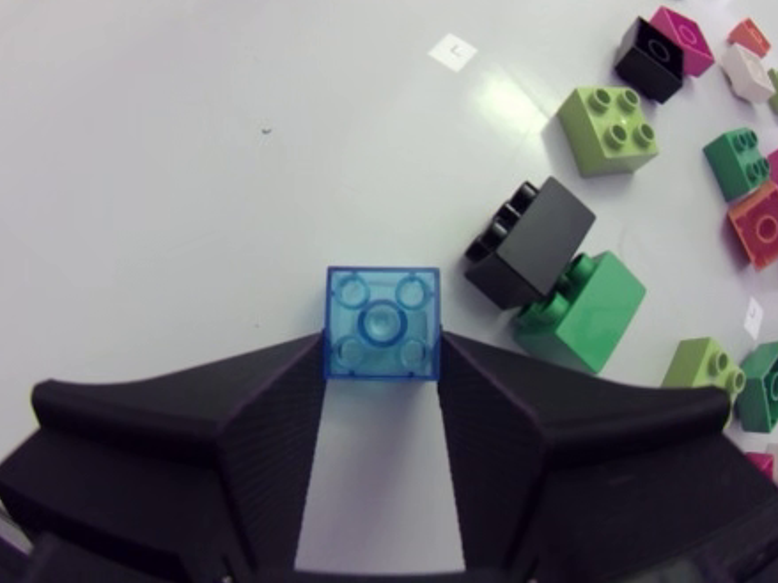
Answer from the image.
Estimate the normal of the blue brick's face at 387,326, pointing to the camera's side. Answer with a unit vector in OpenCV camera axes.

[-0.01, -0.10, -1.00]

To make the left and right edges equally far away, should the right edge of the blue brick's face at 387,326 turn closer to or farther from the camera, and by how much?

Turn it farther from the camera by 1°.

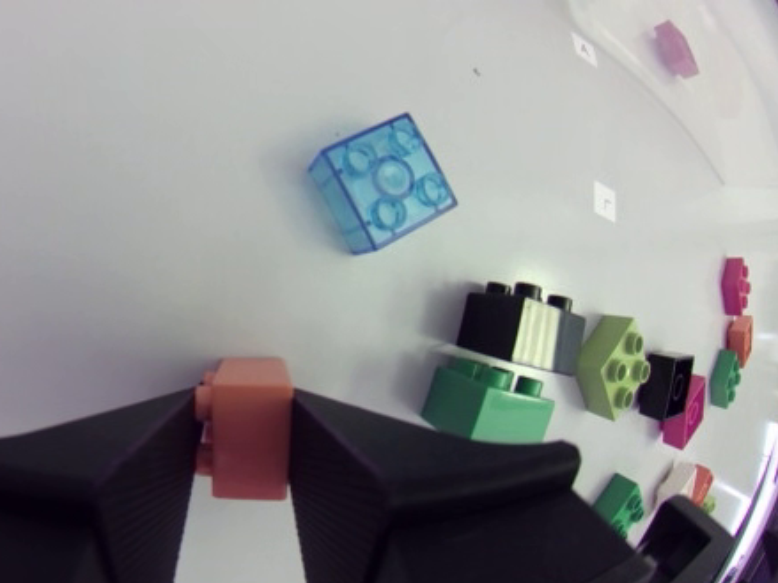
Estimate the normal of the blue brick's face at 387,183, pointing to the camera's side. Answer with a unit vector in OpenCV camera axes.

[0.38, 0.03, -0.93]

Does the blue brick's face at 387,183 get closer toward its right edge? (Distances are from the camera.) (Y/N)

N

